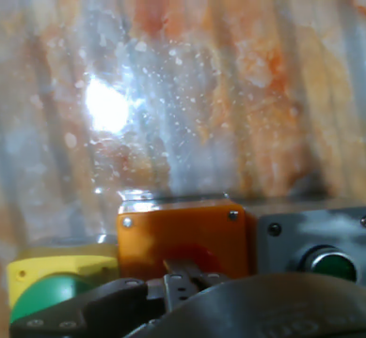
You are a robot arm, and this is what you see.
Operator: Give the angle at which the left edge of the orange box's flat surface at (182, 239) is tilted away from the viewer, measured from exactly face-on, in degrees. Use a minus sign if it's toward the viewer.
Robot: -5
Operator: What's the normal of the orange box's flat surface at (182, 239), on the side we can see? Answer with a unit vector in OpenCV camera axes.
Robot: (0.08, -0.02, -1.00)
